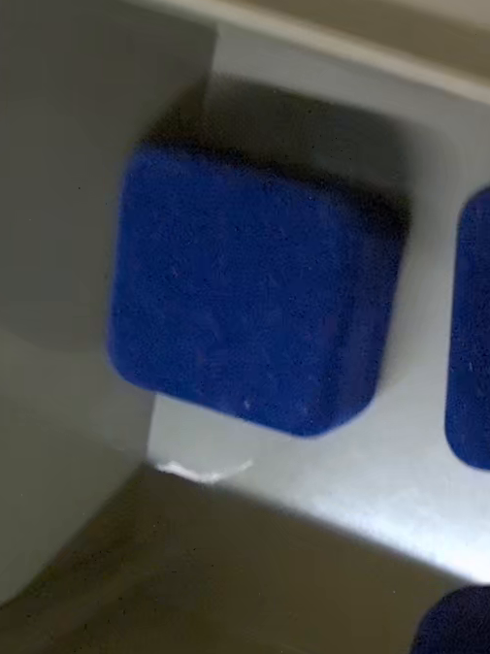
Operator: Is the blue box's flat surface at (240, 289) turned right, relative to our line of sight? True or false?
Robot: False.
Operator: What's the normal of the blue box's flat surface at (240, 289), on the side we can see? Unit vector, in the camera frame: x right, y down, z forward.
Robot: [-0.52, 0.13, -0.85]
